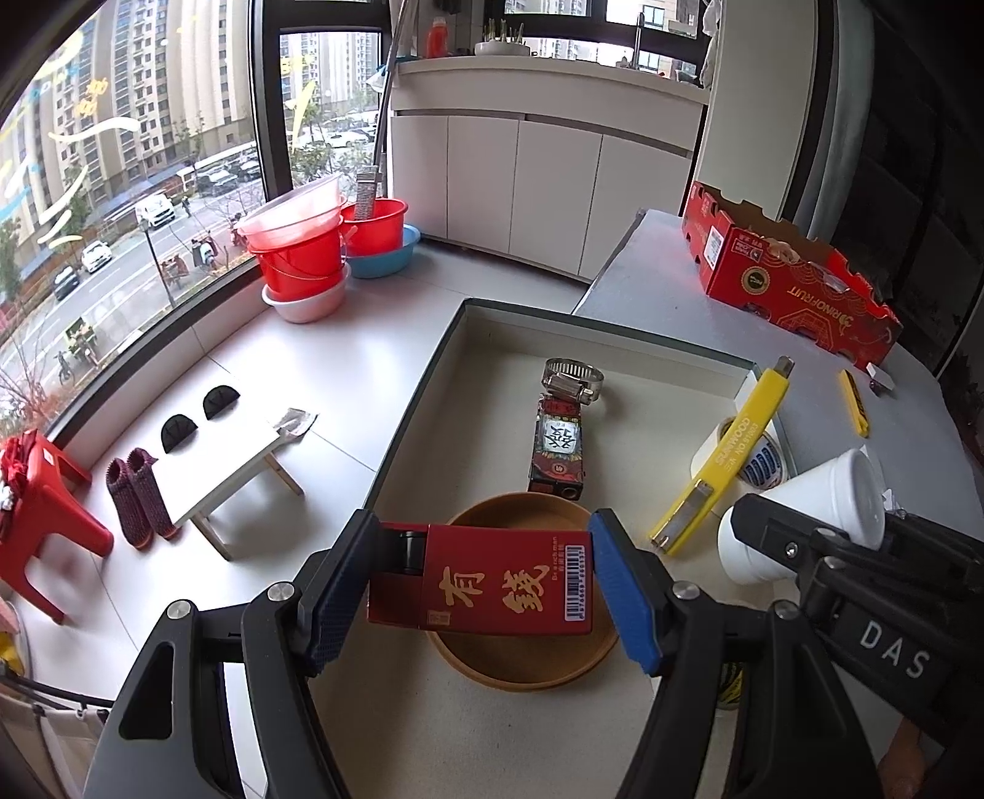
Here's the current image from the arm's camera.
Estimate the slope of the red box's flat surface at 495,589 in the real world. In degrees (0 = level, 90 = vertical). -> 9°
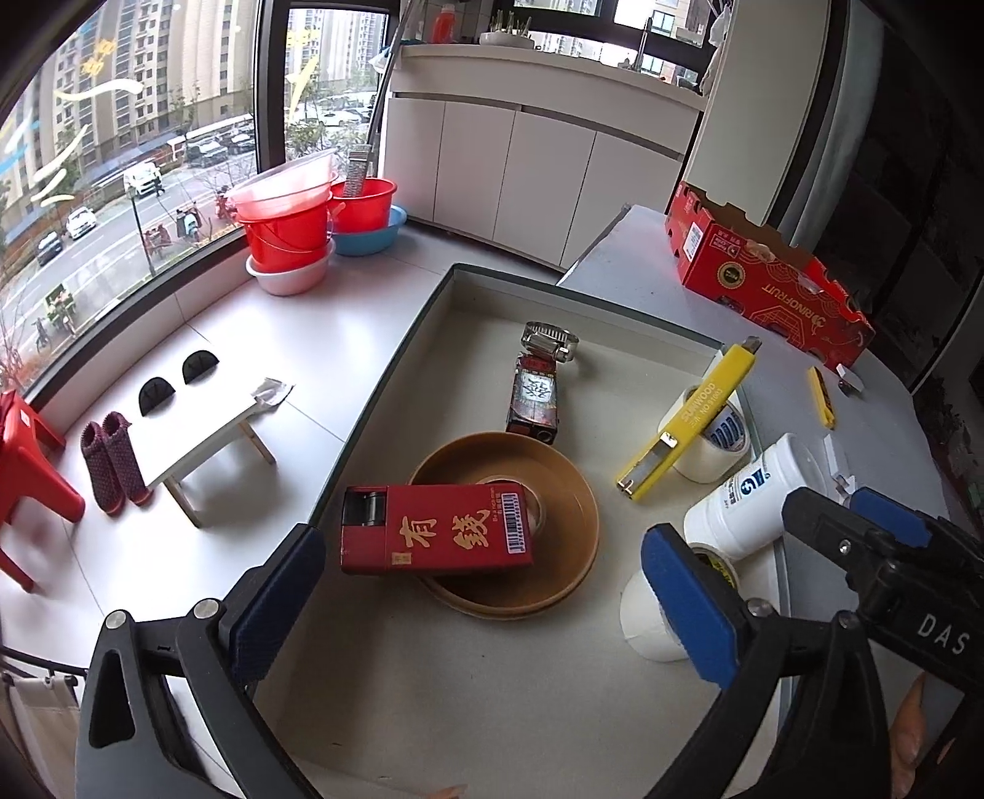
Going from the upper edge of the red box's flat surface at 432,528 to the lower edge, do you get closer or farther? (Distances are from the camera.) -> Closer
